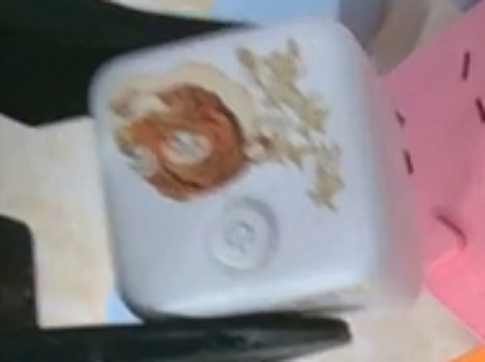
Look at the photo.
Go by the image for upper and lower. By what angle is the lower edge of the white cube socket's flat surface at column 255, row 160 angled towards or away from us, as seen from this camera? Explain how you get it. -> Normal (right, down, forward): x=-0.27, y=-0.20, z=-0.94
Result: towards by 13°
